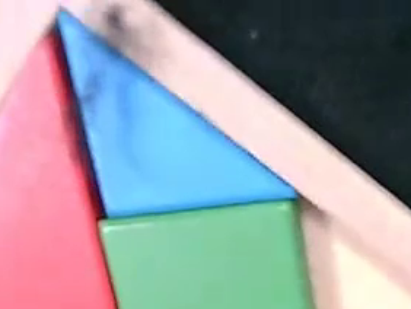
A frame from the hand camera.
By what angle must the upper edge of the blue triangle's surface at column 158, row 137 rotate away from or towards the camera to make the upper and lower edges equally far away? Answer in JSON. {"turn": "none", "degrees": 0}
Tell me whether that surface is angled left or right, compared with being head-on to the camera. Left.
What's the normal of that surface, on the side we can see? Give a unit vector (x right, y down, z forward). x=-0.27, y=0.02, z=-0.96
